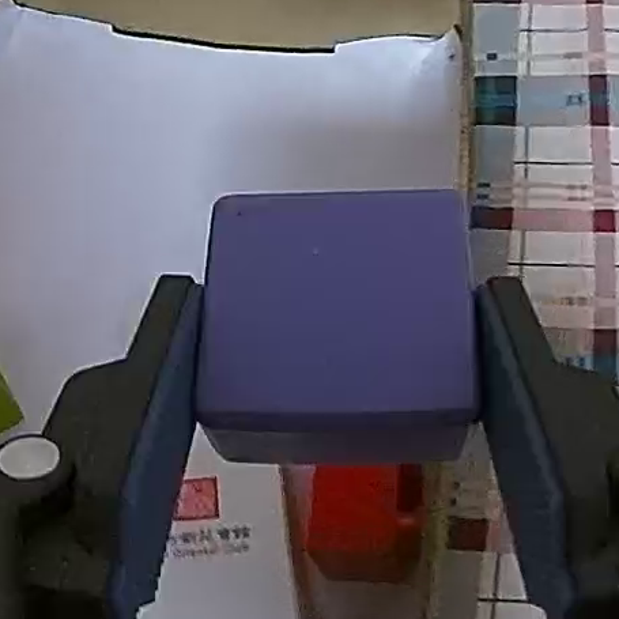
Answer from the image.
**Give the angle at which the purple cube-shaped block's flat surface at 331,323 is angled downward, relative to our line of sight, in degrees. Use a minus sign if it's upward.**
-27

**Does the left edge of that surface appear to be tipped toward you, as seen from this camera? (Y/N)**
N

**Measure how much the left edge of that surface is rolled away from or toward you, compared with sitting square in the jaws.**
away by 8°

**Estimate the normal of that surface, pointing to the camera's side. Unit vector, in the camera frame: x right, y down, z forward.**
(-0.16, -0.46, -0.87)

